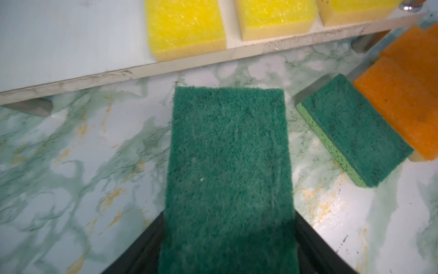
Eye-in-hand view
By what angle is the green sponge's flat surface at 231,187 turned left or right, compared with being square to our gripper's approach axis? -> 1° right
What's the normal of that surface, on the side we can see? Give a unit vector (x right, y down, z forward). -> [-0.04, -0.17, -0.98]
